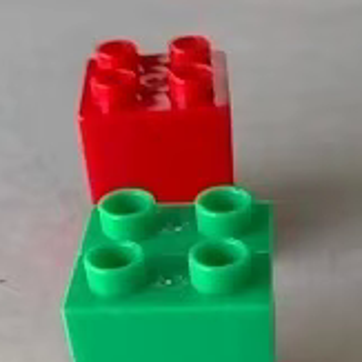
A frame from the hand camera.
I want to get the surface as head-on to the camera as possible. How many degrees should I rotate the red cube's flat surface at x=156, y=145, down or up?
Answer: turn it 13 degrees up
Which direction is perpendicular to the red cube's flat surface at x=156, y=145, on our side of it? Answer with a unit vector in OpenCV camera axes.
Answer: x=0.02, y=0.26, z=-0.96
